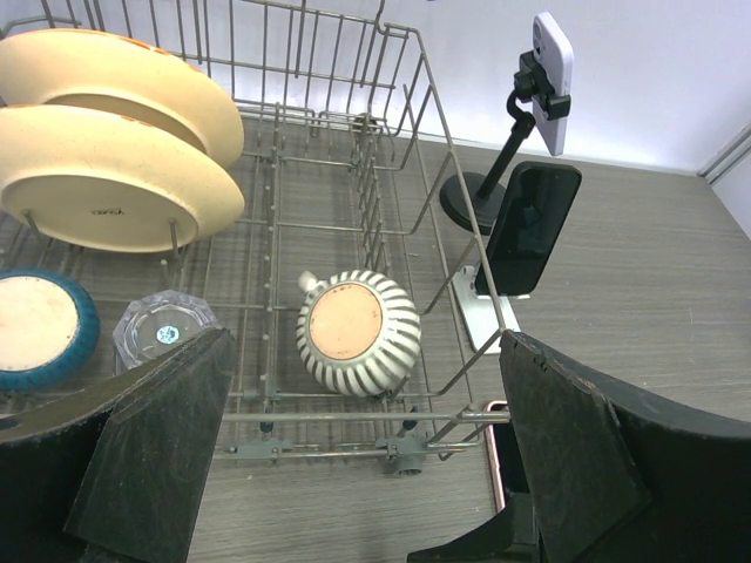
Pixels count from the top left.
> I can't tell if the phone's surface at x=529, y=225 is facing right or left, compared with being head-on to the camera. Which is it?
Right.
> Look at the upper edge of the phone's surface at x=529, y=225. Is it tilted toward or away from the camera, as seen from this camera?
Toward the camera.
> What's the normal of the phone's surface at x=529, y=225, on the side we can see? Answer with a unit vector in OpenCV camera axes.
x=0.17, y=0.59, z=-0.79
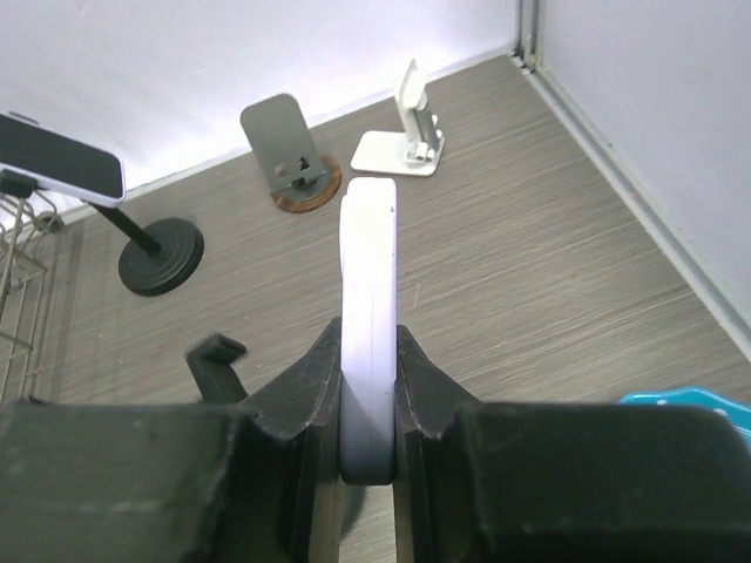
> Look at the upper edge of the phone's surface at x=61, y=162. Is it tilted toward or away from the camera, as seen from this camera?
Away from the camera.
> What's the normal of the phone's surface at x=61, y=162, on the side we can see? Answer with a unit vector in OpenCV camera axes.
x=0.70, y=-0.55, z=-0.47
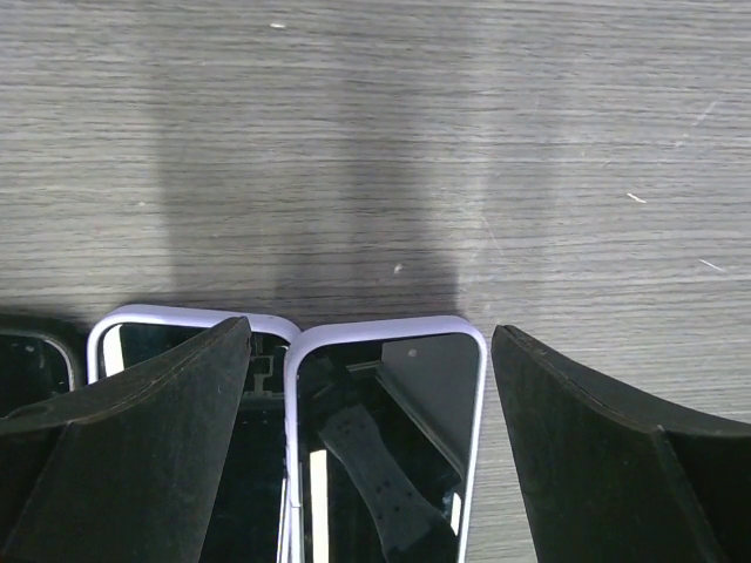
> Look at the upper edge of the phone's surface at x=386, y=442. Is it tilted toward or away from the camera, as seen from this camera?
Toward the camera.
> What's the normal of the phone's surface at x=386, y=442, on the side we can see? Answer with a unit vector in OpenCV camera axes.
x=0.11, y=0.28, z=-0.95
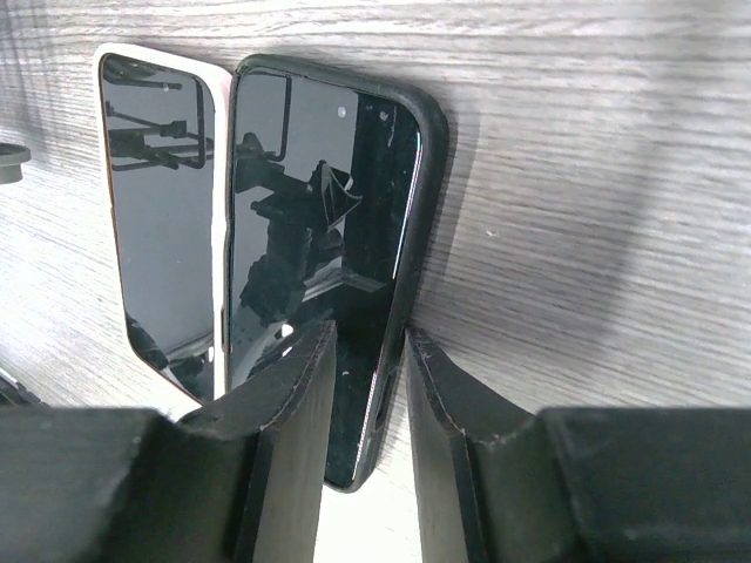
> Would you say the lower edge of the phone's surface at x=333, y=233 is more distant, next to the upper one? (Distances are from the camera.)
Yep.
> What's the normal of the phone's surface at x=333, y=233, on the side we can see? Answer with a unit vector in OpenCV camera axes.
x=-0.53, y=0.31, z=-0.79
